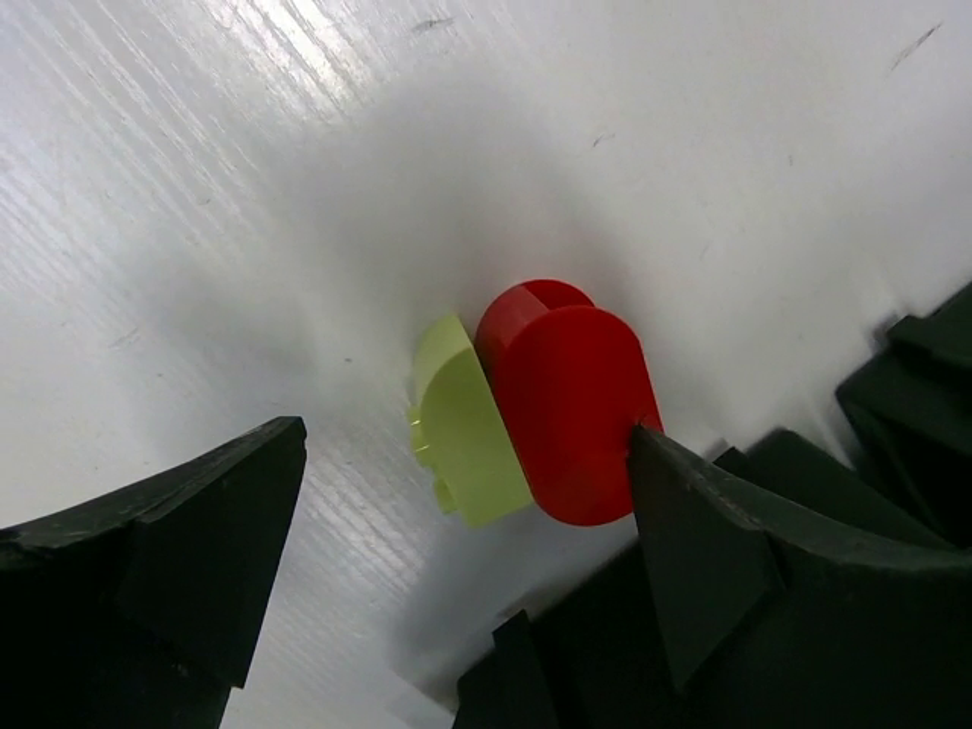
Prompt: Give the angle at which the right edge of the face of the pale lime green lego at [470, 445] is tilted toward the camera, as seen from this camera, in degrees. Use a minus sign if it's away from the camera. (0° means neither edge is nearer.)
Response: -6

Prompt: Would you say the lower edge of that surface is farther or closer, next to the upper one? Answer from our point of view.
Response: Farther.

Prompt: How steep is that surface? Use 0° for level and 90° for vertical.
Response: 4 degrees.

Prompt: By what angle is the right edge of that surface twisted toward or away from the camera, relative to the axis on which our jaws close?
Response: Away from the camera by 7 degrees.

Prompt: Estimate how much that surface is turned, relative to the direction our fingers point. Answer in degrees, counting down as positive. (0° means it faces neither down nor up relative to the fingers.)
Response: -30

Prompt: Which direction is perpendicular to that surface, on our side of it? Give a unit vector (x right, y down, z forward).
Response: [0.11, 0.34, -0.93]

